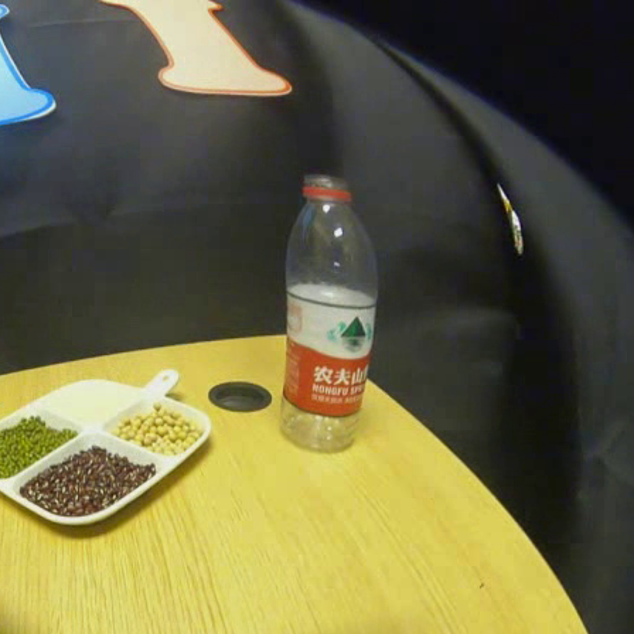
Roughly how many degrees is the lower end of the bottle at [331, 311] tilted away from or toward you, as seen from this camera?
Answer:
7 degrees away
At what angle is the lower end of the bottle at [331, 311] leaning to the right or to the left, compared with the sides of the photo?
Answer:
1 degree left
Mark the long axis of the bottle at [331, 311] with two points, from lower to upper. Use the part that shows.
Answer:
[317, 450] and [320, 175]
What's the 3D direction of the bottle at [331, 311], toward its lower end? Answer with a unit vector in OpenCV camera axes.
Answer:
(-0.08, 0.99, 0.13)
